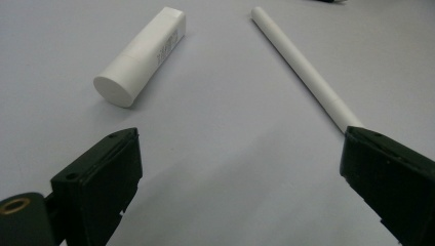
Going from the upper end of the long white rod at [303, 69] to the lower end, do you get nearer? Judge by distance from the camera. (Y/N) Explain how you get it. Ends: lower [355, 131]; upper [252, 8]
Axis, upper to lower (right, down, forward): (0.39, 0.79, -0.46)
Result: Y
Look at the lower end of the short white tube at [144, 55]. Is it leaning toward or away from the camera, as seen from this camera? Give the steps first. Ends: lower [105, 99]; upper [183, 11]
Axis, upper to lower (right, down, forward): (-0.32, 0.75, -0.58)
Result: Toward.
